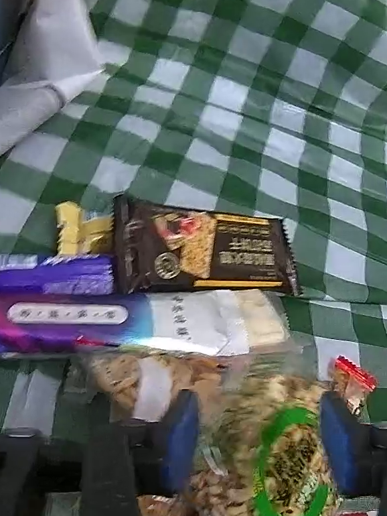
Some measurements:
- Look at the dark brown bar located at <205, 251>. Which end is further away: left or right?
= the right end
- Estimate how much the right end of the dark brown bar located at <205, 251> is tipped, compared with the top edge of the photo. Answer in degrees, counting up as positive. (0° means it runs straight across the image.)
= -3
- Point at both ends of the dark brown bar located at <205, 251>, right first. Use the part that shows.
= <302, 257> and <108, 245>
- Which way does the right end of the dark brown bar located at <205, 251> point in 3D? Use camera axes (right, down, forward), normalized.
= [0.88, 0.05, 0.48]
